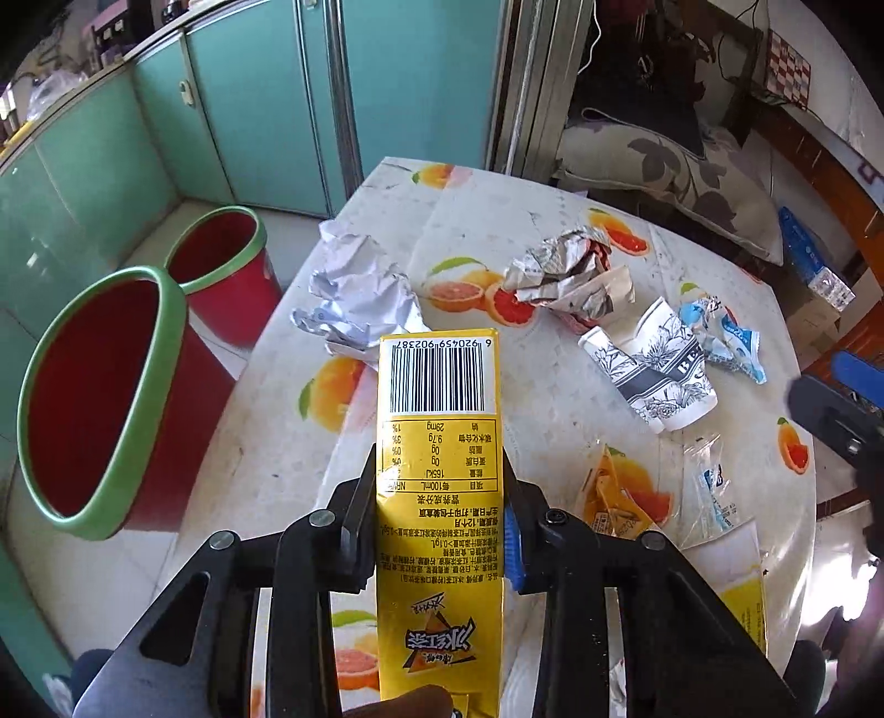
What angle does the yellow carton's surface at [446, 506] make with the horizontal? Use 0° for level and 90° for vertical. 9 degrees.
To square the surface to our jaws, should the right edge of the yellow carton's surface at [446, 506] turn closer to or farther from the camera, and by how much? Turn it farther from the camera by 2 degrees.
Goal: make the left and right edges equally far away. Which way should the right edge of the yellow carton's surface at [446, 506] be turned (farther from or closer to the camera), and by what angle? Turn it closer to the camera by 1 degree.
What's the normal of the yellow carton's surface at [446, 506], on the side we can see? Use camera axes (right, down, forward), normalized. x=0.00, y=-0.34, z=-0.94
